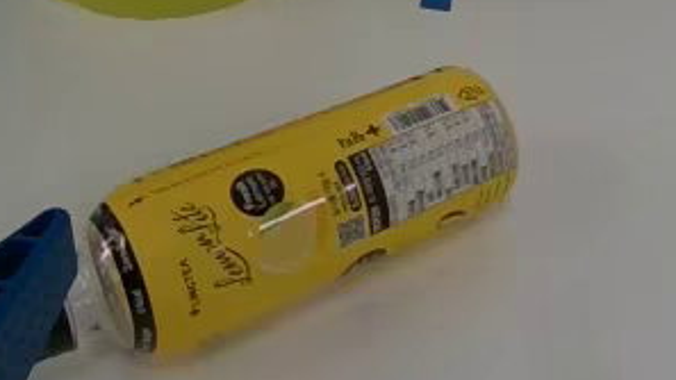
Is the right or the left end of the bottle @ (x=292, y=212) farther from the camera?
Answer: the right end
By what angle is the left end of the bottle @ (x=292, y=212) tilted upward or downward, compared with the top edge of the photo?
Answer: 24 deg downward
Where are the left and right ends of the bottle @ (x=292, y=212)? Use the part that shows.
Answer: (x=53, y=318) and (x=508, y=116)
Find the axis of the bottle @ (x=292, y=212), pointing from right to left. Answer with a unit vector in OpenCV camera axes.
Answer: [-0.85, 0.36, -0.38]
